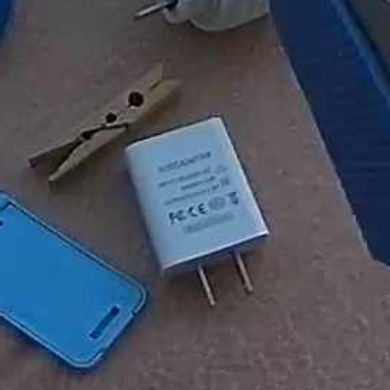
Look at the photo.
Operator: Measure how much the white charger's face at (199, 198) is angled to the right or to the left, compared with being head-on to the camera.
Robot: Right by 4°.
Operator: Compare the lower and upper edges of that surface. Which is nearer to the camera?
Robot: Lower.
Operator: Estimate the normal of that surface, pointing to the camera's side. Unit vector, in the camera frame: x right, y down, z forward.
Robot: [0.06, -0.29, -0.95]
